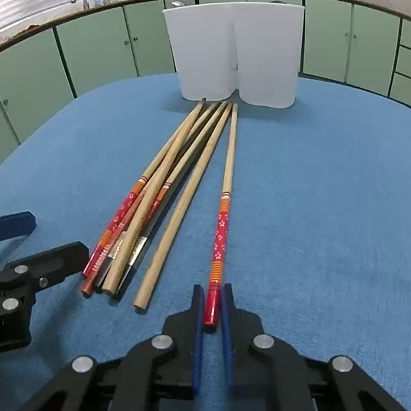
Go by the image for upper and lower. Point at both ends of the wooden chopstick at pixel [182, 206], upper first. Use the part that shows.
[230, 106] and [138, 309]
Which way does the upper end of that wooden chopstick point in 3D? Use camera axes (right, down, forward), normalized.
[0.27, -0.72, 0.64]
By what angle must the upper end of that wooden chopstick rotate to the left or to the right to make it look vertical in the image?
turn it to the left by 24°
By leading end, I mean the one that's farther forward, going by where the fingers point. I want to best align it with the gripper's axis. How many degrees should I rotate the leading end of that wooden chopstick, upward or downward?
turn it downward by 39°
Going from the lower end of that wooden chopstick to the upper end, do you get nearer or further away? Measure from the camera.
further away
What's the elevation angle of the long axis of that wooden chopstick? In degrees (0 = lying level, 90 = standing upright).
1°
